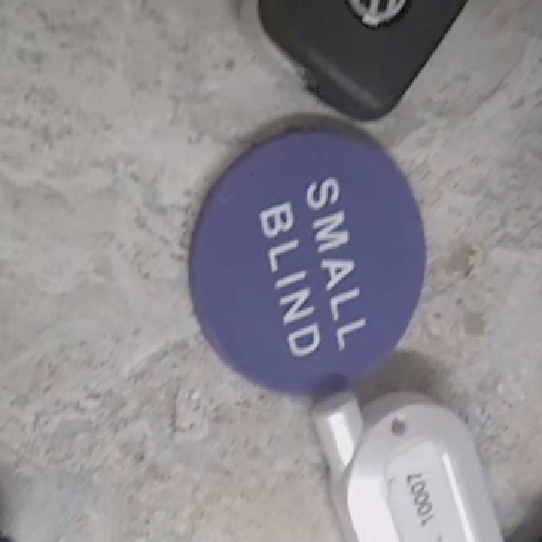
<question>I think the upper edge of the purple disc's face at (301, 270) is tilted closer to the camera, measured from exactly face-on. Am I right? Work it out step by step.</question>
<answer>Normal (right, down, forward): [0.35, 0.20, -0.92]
Result: Yes.</answer>
